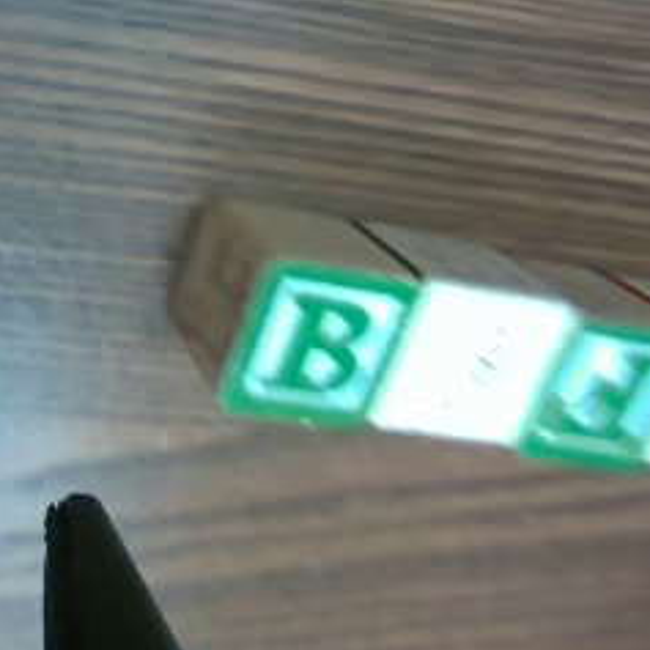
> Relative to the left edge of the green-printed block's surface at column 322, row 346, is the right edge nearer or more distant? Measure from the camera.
more distant
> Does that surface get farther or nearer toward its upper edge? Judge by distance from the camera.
nearer
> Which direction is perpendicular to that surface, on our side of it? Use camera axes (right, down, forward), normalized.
[0.42, 0.45, -0.79]
